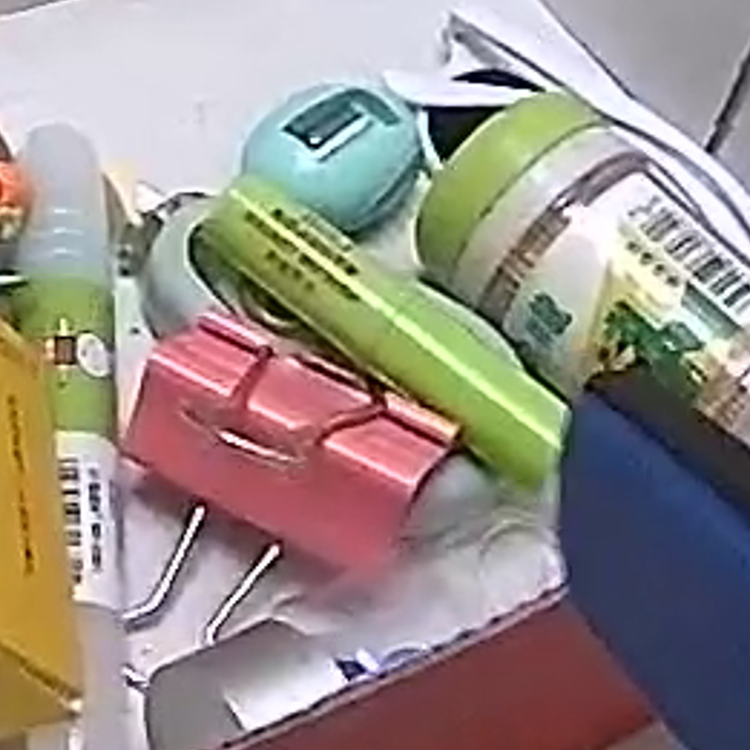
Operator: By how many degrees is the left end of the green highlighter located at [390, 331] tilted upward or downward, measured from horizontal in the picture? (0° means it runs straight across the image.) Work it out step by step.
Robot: Ends: left [207, 207]; right [573, 454]
Result: 34 degrees up
